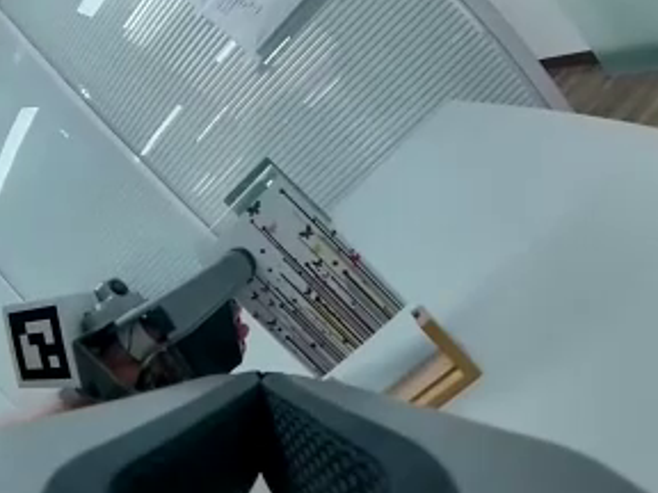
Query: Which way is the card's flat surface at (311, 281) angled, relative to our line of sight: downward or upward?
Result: downward
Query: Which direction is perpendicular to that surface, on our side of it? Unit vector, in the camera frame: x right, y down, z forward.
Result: (0.01, 0.15, -0.99)
